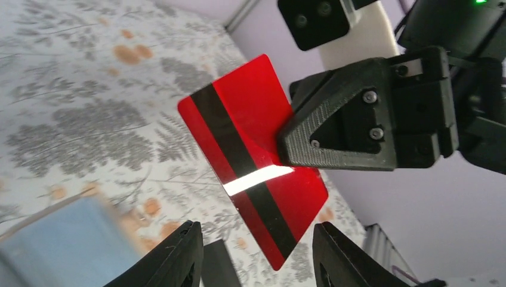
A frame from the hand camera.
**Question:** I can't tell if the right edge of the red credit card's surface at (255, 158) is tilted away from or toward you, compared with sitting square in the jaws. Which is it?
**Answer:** away

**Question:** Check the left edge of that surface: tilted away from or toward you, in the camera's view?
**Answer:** toward

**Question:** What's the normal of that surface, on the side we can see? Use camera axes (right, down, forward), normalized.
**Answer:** x=0.61, y=-0.06, z=-0.79

